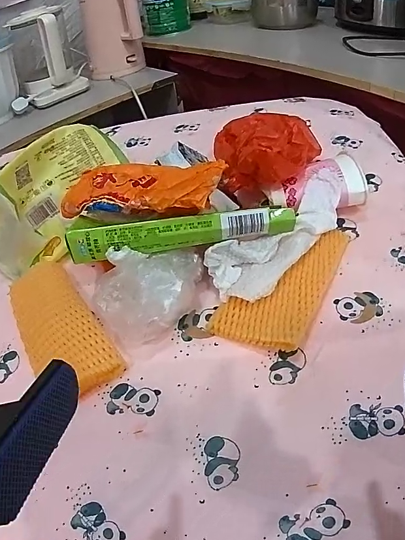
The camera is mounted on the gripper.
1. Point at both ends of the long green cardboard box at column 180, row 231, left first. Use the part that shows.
column 66, row 246 and column 296, row 217
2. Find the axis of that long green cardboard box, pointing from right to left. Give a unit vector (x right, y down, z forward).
[-0.99, 0.13, 0.02]
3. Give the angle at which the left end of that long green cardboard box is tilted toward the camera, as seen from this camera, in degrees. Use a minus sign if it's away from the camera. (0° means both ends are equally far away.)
-4
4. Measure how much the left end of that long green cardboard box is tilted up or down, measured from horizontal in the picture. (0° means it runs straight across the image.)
down by 7 degrees
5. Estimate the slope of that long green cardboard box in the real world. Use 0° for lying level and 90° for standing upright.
3 degrees
